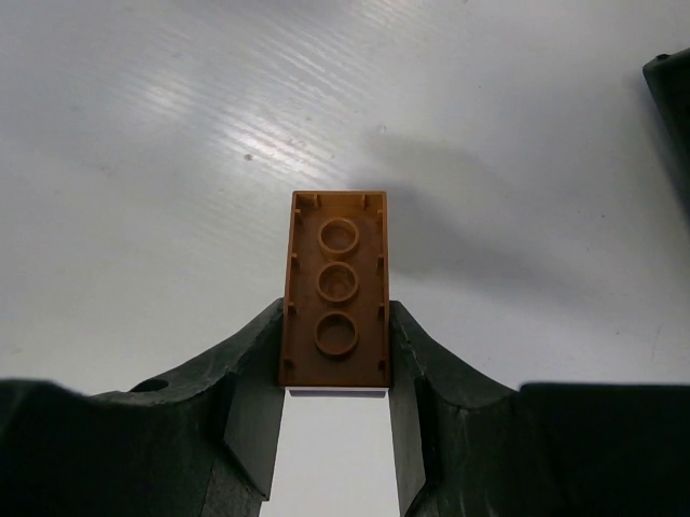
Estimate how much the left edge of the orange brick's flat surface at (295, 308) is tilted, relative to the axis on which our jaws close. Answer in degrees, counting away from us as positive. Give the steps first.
Normal (right, down, forward): [-0.04, -0.43, -0.90]
Line between the fingertips: [1.00, 0.00, -0.03]
Result: 0
